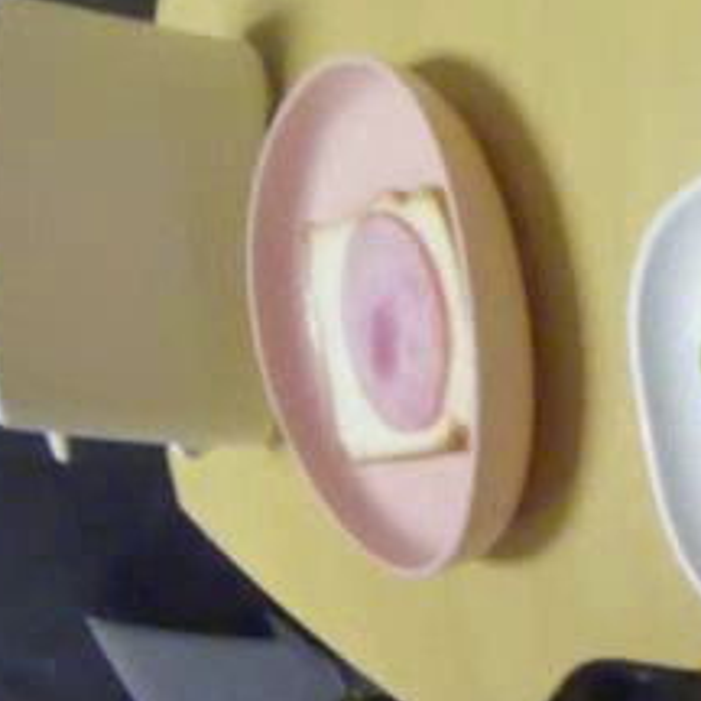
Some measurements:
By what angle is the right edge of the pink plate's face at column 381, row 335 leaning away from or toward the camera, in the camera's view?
64 degrees toward the camera

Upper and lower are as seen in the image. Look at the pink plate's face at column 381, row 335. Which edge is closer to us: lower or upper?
the upper edge

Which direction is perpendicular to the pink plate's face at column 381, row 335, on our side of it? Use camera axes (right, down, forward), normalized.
[-0.91, 0.13, -0.40]

